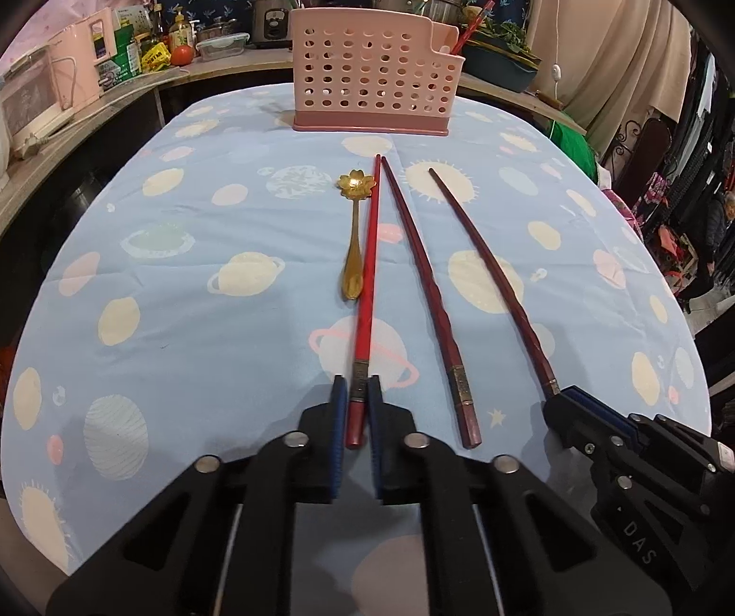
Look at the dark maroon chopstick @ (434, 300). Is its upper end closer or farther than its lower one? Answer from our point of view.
farther
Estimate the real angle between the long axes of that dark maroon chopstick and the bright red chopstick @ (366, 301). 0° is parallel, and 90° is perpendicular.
12 degrees
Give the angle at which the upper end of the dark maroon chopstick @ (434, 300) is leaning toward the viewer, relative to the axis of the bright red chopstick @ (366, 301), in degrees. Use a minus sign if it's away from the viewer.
4
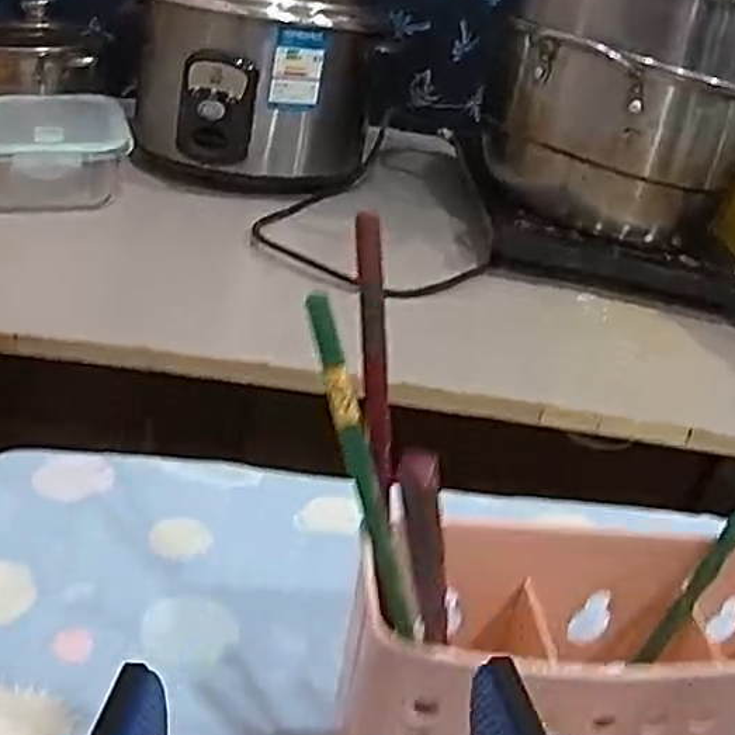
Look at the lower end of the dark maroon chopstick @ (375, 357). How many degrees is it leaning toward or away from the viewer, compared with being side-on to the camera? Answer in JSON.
{"direction": "away", "degrees": 4}
